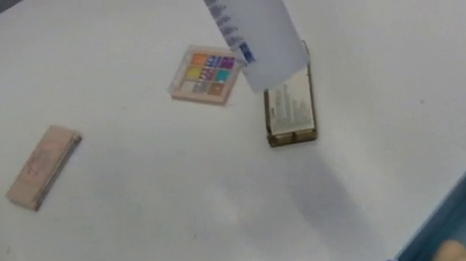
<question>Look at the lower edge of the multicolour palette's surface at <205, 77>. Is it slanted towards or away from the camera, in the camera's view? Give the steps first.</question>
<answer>Normal (right, down, forward): x=-0.28, y=-0.60, z=-0.75
Result: towards</answer>
